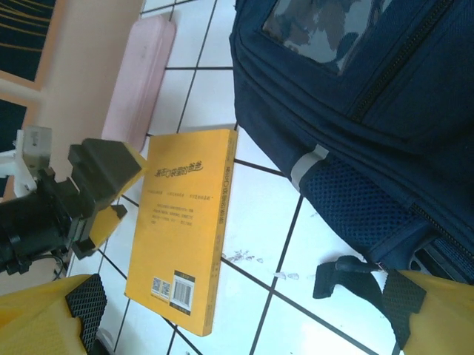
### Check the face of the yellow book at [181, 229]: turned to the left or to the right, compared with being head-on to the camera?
left

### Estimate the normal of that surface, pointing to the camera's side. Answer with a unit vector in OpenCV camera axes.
[-0.63, -0.17, -0.76]

